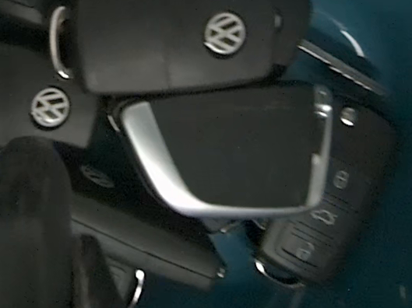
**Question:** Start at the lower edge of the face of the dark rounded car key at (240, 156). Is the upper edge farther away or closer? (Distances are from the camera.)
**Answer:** Closer

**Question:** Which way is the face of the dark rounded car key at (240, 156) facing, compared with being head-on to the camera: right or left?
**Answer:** Right

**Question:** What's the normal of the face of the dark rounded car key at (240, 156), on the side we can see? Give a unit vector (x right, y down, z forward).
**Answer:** (0.57, 0.29, -0.77)

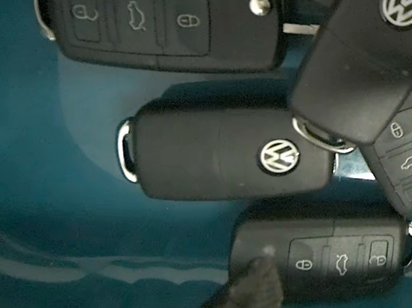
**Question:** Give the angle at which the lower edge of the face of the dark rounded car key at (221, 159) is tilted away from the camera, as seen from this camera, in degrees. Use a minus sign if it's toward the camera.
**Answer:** 28

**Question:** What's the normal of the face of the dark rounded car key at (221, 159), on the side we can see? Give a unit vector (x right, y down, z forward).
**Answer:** (-0.31, 0.44, -0.84)

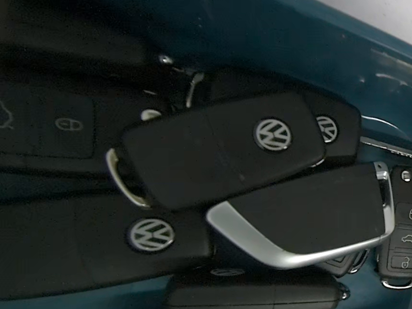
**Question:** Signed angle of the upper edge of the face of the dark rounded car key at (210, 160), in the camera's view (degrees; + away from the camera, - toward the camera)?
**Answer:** 5

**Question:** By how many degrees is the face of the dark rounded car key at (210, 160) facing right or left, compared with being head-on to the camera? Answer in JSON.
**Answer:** {"direction": "left", "degrees": 6}

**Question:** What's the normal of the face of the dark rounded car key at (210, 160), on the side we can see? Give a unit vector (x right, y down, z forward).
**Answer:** (-0.12, -0.10, -0.99)

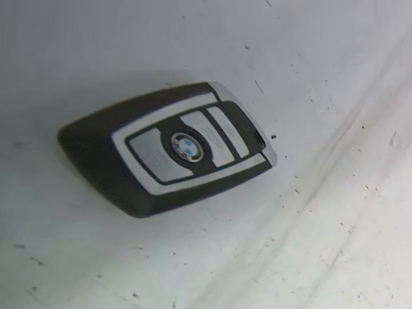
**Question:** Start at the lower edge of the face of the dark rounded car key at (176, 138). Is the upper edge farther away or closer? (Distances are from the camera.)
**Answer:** Farther away

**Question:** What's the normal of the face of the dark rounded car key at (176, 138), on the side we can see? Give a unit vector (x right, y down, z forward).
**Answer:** (0.27, -0.33, -0.90)

